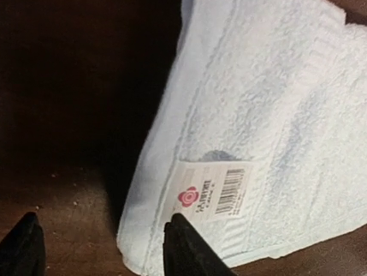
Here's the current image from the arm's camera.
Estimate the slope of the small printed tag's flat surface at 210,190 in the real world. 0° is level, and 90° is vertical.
5 degrees
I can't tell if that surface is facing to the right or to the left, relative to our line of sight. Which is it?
To the right
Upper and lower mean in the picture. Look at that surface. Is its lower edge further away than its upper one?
Yes
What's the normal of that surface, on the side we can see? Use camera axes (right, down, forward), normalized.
(0.49, 0.39, -0.78)
